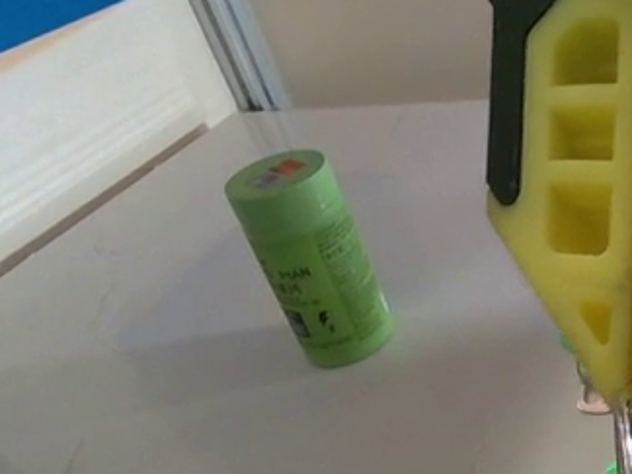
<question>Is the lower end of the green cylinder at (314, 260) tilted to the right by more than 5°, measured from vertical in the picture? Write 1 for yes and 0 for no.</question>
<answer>1</answer>
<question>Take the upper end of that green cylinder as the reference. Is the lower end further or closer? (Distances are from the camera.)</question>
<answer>further</answer>
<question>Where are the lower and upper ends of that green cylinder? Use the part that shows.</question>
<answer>(360, 359) and (268, 157)</answer>
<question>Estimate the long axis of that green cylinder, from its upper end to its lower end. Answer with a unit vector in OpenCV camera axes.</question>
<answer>(0.35, 0.83, 0.43)</answer>
